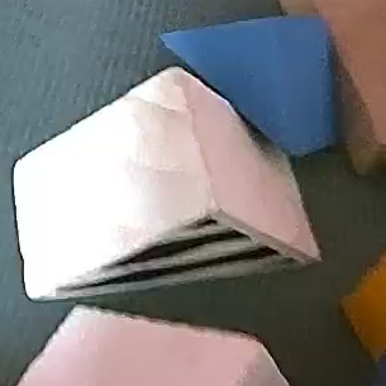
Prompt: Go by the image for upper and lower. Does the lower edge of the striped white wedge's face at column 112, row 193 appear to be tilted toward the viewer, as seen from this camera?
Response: yes

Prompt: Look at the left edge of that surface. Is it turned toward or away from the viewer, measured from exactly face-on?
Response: away from the viewer

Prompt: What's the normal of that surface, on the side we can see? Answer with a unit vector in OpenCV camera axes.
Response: (-0.50, -0.23, -0.84)

